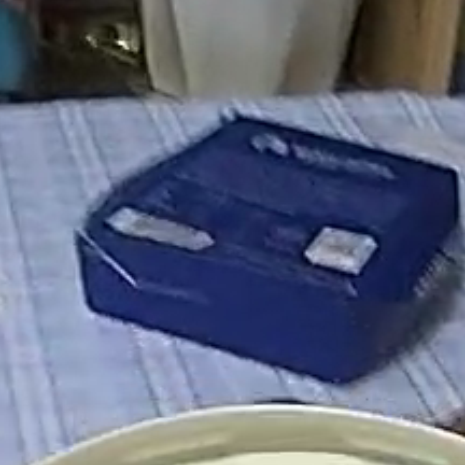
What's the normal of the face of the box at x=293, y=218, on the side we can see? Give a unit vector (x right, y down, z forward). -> (0.10, -0.88, -0.46)
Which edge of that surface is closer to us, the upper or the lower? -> Lower
